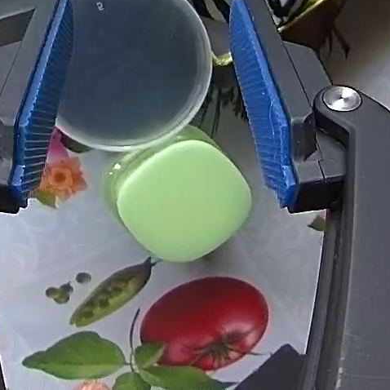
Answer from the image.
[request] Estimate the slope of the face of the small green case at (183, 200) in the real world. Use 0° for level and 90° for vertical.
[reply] 1 degree
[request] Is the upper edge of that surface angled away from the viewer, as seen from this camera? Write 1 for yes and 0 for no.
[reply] 0
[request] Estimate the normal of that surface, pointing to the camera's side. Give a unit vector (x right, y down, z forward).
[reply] x=0.22, y=0.22, z=-0.95
